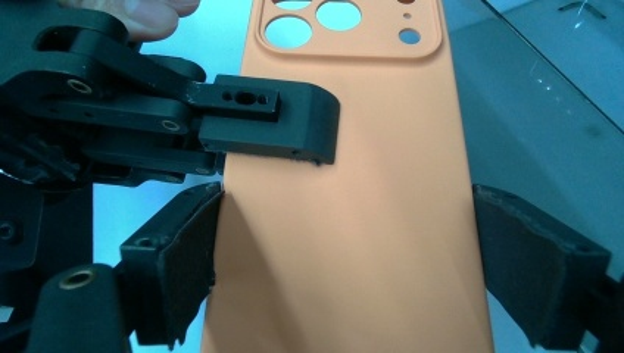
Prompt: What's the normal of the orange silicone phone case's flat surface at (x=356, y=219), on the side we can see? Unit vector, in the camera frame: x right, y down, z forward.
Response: x=-0.03, y=-0.25, z=-0.97

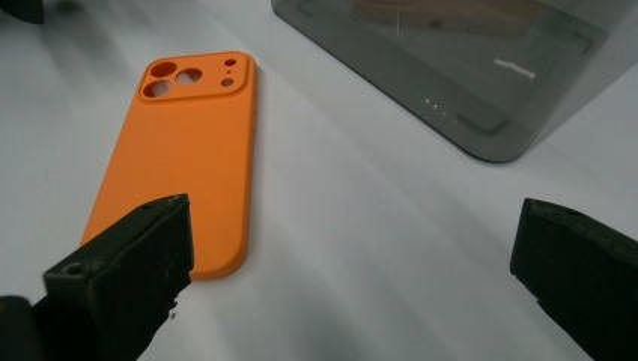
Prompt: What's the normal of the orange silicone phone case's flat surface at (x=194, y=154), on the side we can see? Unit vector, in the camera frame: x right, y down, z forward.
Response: x=-0.06, y=-0.54, z=-0.84

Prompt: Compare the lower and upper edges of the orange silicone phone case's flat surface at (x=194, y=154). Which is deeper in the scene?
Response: upper

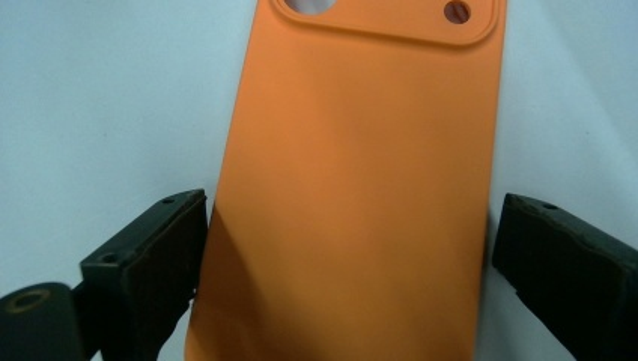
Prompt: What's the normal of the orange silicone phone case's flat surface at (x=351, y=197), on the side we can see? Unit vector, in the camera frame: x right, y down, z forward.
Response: x=-0.03, y=-0.13, z=-0.99

